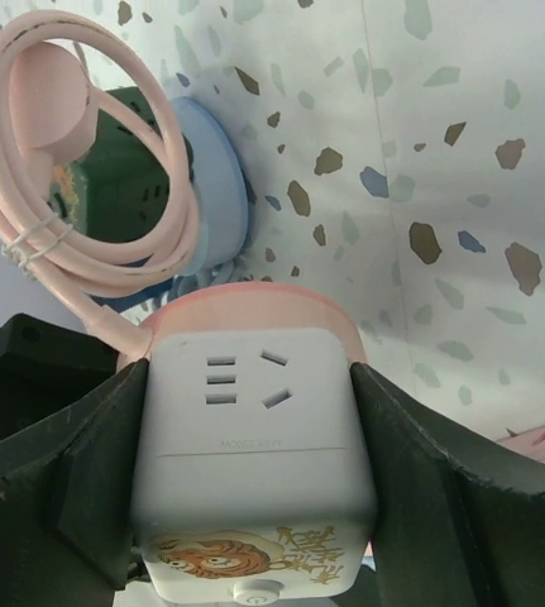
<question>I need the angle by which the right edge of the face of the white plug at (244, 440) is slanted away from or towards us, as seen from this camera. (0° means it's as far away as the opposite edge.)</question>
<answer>Towards by 4 degrees</answer>
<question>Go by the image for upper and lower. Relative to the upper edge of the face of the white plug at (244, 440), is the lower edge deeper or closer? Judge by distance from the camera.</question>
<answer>Closer</answer>
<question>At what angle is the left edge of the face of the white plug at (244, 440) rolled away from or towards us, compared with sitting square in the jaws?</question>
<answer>Away by 2 degrees</answer>
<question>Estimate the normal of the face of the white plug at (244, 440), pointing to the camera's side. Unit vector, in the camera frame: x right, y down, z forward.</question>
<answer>x=-0.02, y=-0.68, z=-0.73</answer>
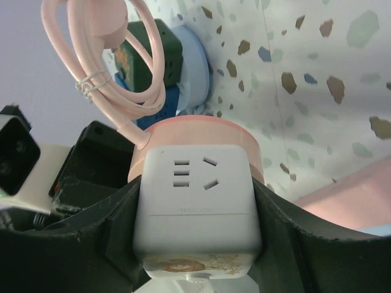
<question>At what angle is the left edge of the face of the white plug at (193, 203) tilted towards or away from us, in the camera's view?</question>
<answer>Away by 2 degrees</answer>
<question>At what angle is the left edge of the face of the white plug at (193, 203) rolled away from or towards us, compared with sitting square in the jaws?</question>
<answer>0 degrees</answer>
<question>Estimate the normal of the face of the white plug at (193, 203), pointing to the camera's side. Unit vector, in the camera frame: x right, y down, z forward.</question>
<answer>x=-0.02, y=-0.59, z=-0.81</answer>
